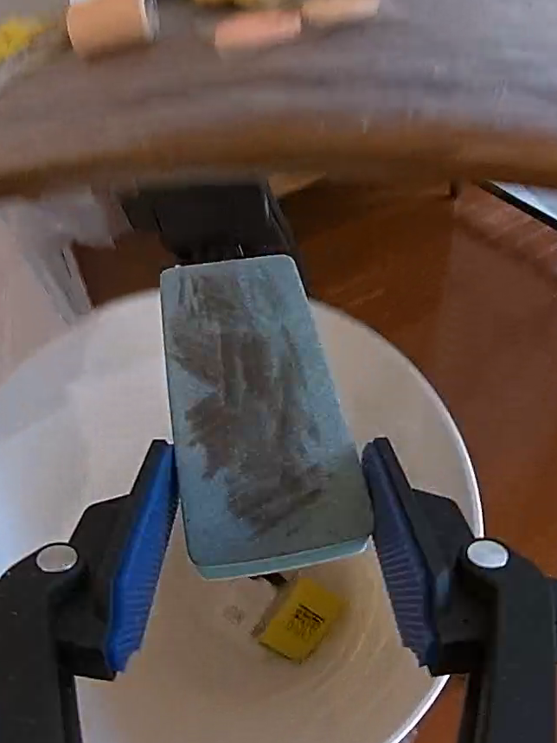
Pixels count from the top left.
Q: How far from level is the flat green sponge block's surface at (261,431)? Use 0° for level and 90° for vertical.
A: 6 deg
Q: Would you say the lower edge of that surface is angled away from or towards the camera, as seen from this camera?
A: Towards
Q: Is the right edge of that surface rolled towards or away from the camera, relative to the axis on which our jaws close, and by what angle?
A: Towards by 2 deg
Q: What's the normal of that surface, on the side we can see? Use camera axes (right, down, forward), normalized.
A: (-0.01, -0.53, -0.85)
